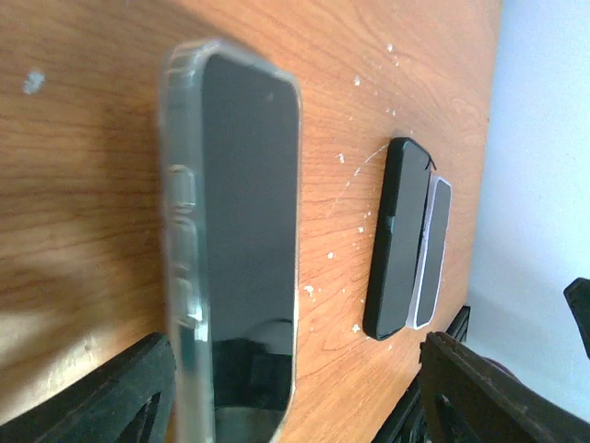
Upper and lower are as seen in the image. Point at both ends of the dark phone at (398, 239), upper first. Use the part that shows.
(412, 138) and (384, 341)
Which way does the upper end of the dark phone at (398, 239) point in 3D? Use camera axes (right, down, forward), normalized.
(0.12, -0.99, -0.04)
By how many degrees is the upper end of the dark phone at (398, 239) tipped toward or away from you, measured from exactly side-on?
3° toward me
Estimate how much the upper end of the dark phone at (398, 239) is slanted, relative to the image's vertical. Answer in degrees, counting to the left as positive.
-8
